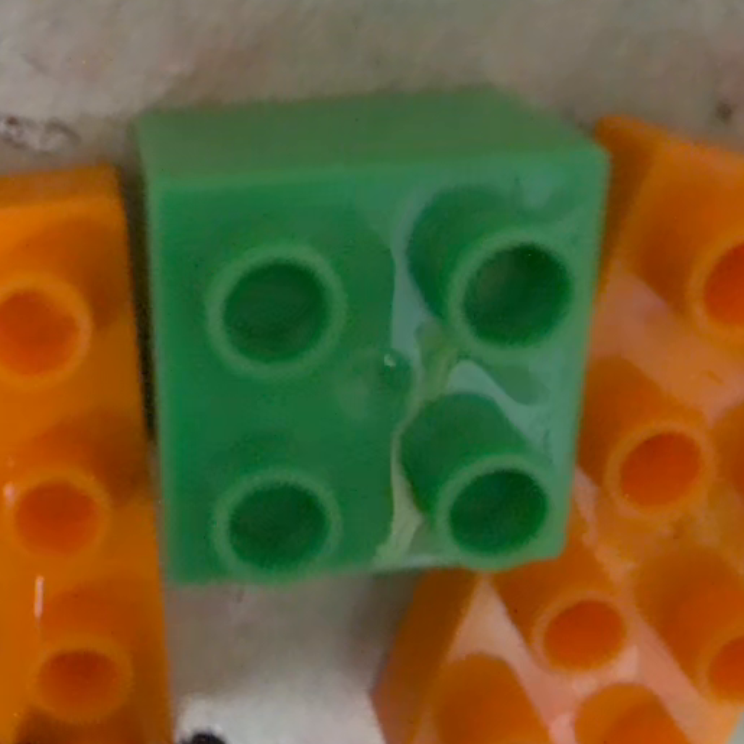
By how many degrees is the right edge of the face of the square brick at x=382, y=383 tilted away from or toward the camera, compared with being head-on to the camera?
away from the camera by 16 deg
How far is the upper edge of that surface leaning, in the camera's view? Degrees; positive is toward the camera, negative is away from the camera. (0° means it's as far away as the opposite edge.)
26
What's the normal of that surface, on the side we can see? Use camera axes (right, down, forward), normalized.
[0.24, 0.42, -0.88]
